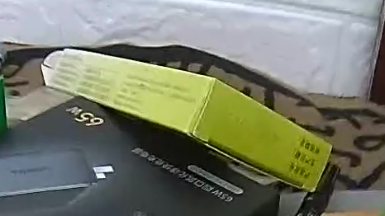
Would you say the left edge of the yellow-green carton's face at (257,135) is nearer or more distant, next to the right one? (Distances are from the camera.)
nearer

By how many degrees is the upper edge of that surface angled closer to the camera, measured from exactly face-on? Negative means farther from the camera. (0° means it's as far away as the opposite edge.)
-5

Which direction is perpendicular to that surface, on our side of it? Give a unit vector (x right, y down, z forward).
x=0.63, y=-0.11, z=-0.77

